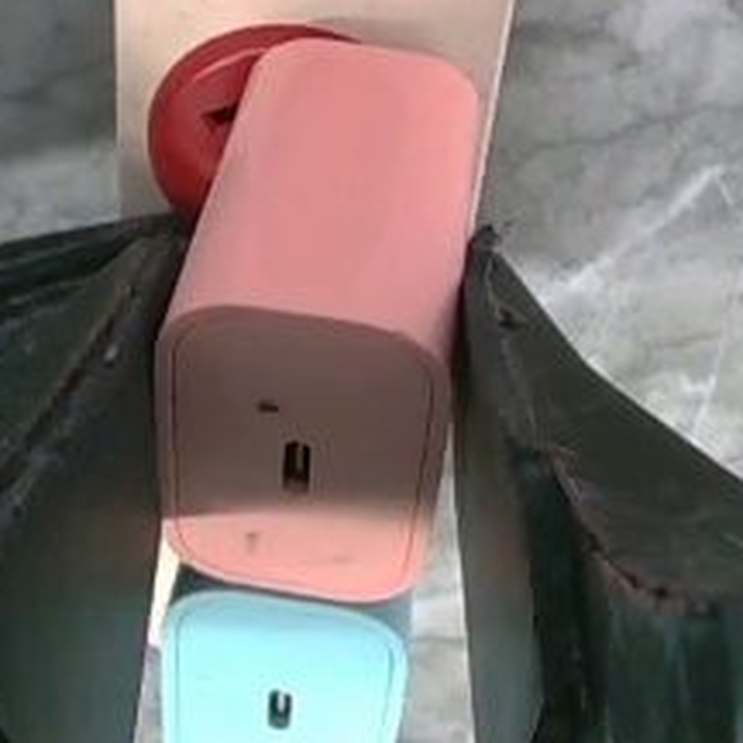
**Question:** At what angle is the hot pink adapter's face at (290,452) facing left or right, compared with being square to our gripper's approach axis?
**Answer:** 7 degrees left

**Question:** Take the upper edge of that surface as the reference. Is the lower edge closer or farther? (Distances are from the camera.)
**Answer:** Farther

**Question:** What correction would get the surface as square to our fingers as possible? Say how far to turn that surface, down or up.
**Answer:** Turn it 20 degrees down

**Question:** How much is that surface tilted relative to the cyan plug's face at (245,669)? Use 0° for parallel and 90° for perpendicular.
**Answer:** 1 degree

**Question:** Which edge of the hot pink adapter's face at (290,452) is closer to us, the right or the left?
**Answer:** The right edge

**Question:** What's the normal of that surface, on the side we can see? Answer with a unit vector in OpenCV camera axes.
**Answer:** (-0.12, 0.65, -0.75)

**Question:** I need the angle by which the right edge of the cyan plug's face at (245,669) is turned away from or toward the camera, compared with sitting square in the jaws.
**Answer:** 5 degrees toward the camera

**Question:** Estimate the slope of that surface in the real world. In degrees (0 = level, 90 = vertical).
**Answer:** 3 degrees

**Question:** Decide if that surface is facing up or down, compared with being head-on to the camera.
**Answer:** Down

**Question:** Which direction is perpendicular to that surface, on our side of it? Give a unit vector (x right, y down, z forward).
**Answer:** (-0.10, 0.66, -0.74)

